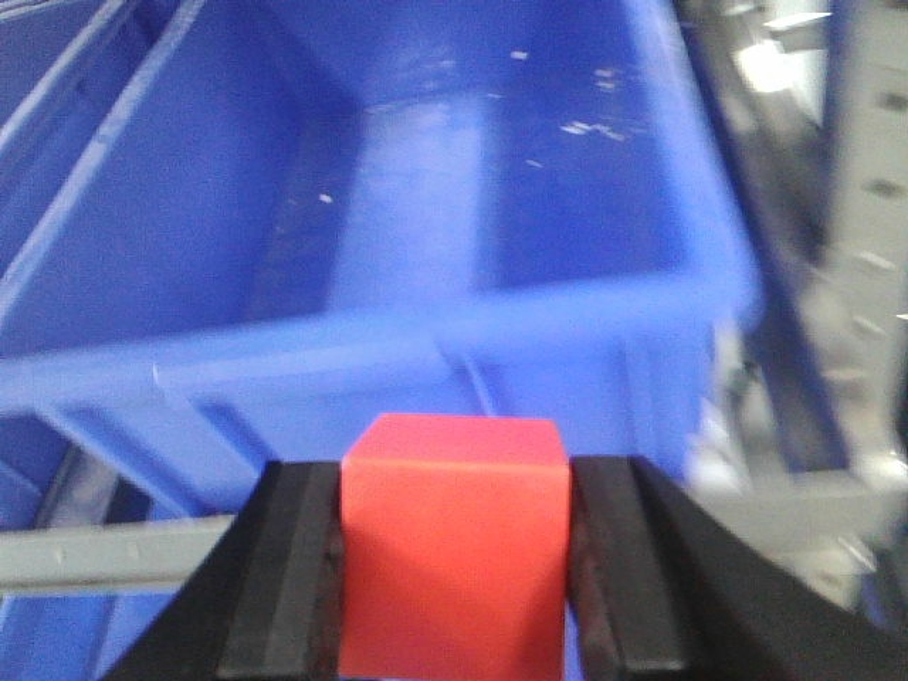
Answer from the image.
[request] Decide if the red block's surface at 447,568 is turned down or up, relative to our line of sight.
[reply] down
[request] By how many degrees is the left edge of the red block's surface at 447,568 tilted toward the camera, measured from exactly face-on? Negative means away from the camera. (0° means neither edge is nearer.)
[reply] -2
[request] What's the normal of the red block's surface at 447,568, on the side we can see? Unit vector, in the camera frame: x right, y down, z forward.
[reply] (-0.02, 0.23, -0.97)
